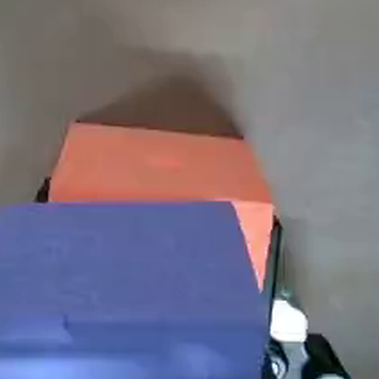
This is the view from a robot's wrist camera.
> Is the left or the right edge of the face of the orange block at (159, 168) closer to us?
the left edge
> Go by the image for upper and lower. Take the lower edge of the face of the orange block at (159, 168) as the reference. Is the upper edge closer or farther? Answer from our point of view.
farther
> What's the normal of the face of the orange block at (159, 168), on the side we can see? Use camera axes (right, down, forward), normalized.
(0.11, -0.92, -0.37)
